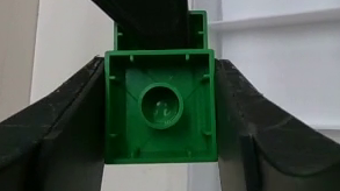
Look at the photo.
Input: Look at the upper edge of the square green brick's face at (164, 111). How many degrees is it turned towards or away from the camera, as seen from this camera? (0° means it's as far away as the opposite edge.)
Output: towards by 6 degrees
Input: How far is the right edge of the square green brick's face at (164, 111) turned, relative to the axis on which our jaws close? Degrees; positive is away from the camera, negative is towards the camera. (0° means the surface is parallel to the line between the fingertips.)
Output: 4
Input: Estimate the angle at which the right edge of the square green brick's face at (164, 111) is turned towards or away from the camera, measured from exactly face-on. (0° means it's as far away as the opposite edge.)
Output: away by 2 degrees
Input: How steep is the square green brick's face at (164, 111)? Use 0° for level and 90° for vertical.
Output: 44 degrees
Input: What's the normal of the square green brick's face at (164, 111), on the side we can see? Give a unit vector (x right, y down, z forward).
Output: x=0.05, y=0.06, z=-1.00
